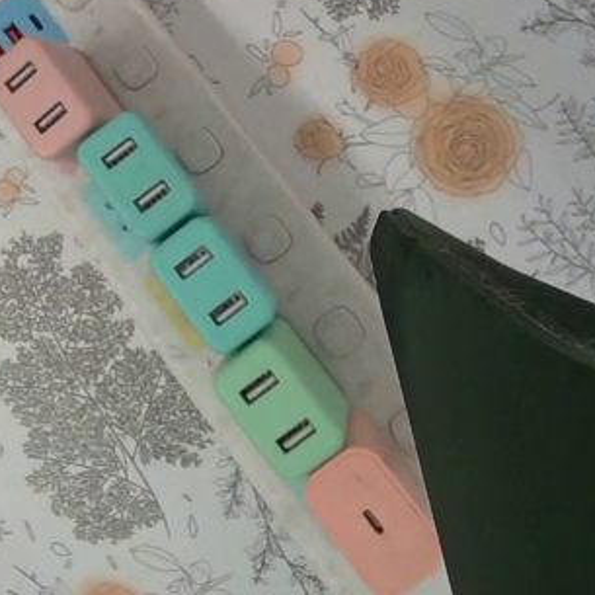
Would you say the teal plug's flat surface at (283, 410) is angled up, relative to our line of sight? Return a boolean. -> False
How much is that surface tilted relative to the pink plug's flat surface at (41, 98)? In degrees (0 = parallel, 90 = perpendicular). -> 7°
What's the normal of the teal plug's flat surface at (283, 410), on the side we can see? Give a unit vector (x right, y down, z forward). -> (0.00, 0.09, -1.00)
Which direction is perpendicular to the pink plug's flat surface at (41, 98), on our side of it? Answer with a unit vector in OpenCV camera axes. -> (-0.10, 0.15, -0.98)
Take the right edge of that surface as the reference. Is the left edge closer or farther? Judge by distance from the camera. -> Farther
